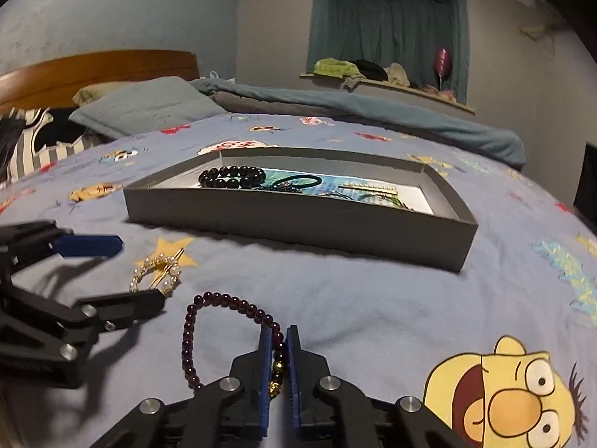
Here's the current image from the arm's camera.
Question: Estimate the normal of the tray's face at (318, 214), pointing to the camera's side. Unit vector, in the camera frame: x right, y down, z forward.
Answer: [-0.27, 0.44, -0.86]

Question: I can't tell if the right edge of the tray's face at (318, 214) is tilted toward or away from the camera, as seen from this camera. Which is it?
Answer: Toward

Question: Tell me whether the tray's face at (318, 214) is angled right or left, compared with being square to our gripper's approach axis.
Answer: Left

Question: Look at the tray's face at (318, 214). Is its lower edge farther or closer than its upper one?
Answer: Farther

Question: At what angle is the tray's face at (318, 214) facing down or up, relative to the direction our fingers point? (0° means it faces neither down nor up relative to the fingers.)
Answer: 24° down

